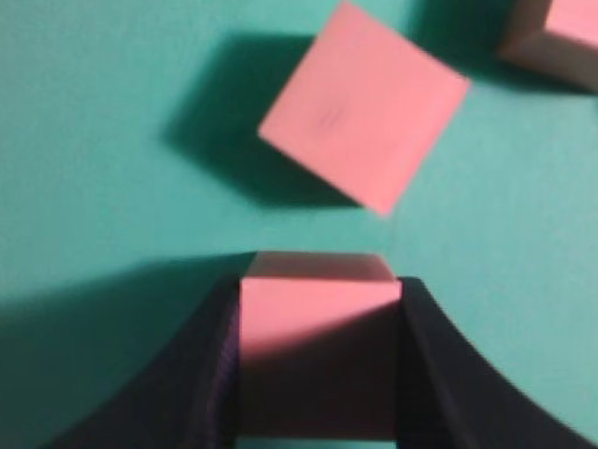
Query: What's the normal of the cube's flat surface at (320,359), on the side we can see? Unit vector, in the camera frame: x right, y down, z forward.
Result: x=-0.03, y=0.15, z=-0.99
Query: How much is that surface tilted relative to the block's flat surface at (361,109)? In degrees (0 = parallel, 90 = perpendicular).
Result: 7 degrees
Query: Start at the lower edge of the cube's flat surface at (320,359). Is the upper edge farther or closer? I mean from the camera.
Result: closer
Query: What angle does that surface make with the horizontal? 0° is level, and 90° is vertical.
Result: 5 degrees
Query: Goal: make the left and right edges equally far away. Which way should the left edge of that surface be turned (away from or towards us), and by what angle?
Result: 0 degrees
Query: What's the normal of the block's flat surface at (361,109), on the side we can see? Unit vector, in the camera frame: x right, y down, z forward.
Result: x=-0.07, y=0.04, z=-1.00
